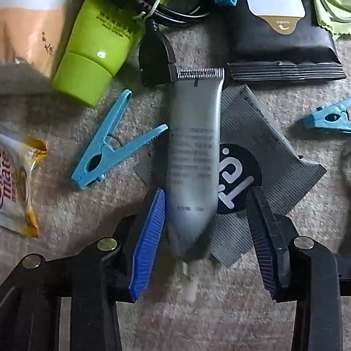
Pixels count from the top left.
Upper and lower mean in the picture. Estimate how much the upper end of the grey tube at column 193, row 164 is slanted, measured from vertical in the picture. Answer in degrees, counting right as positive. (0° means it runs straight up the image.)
3
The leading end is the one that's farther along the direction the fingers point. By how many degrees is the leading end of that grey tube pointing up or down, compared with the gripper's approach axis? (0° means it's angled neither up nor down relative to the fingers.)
67 deg up
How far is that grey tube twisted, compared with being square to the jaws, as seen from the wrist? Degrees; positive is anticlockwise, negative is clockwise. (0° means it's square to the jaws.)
-3
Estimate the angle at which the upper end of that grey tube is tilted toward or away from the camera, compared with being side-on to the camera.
2 deg toward
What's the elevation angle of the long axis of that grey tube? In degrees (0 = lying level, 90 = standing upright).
3 deg
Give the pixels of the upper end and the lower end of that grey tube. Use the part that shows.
column 200, row 67 and column 188, row 261
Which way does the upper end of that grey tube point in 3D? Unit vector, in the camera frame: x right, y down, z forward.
(0.06, -1.00, -0.07)
